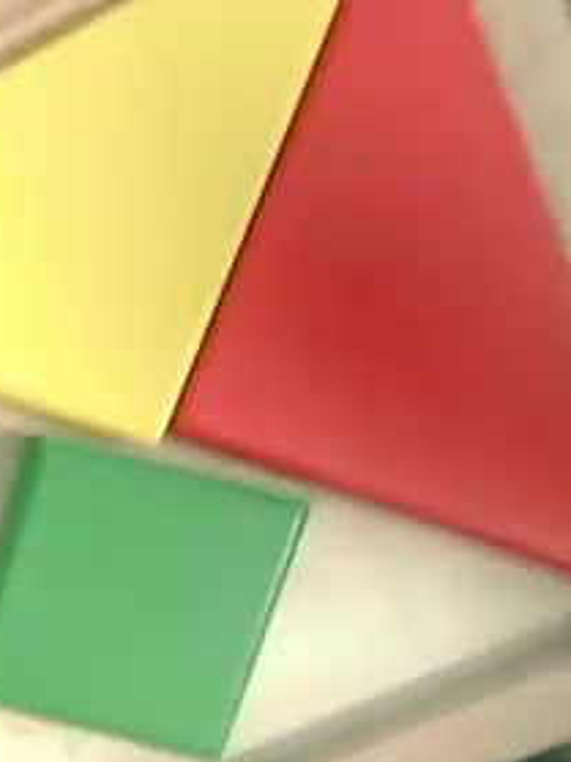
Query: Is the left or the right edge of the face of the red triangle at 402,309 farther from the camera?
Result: The right edge.
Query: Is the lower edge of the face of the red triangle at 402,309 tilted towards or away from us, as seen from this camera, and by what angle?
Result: Towards us by 4 degrees.
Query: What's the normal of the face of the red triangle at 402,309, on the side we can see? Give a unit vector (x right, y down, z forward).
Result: (0.35, -0.03, -0.94)
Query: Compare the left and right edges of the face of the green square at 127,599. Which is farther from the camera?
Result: The right edge.
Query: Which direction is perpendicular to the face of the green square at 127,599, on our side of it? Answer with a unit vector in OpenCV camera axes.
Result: (0.33, -0.01, -0.94)
